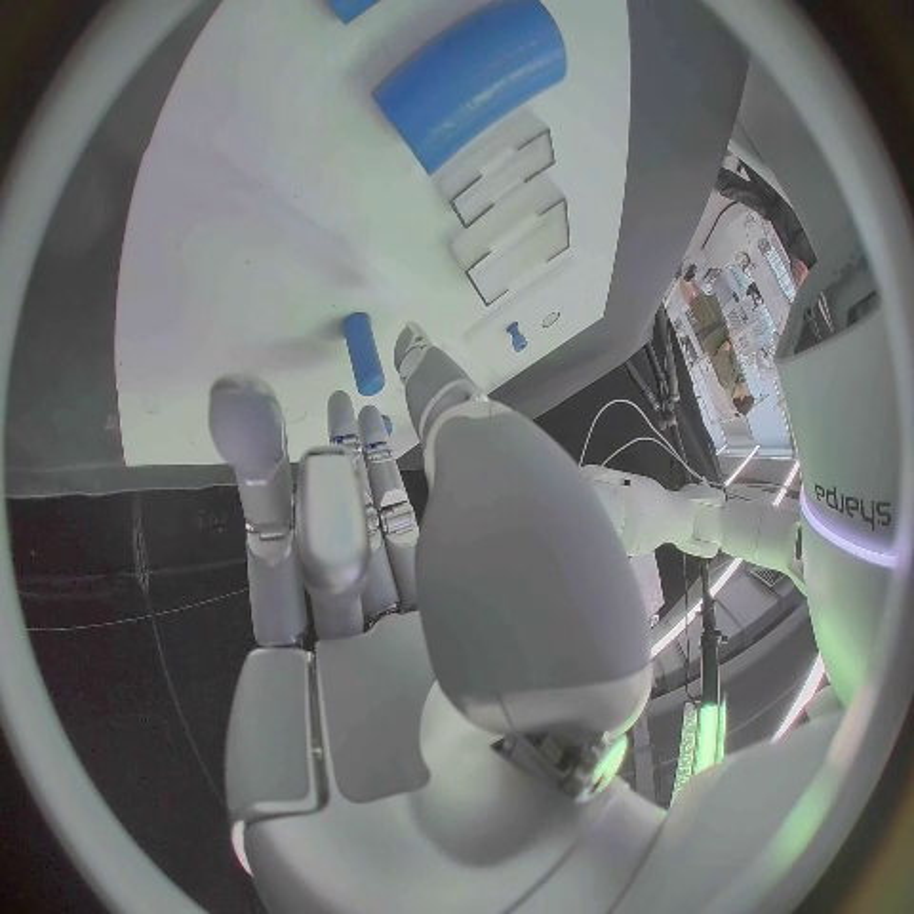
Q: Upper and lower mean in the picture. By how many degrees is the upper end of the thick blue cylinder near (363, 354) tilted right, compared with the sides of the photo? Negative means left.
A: -15
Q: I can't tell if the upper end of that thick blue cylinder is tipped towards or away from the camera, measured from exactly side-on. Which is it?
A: away from the camera
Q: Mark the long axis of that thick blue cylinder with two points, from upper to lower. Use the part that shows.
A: (353, 313) and (374, 394)
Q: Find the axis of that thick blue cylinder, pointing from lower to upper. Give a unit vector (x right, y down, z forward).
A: x=-0.39, y=-0.89, z=0.21
